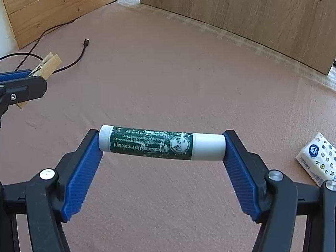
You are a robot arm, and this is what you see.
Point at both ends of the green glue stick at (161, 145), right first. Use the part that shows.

(225, 149) and (98, 136)

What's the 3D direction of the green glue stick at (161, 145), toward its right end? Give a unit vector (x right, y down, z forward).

[0.99, 0.10, -0.02]

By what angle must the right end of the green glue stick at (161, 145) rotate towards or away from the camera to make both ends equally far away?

turn it away from the camera by 2°

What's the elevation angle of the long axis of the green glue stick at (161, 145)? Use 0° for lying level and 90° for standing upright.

0°

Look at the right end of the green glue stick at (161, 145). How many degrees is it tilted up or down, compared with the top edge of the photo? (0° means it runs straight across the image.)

down by 6°

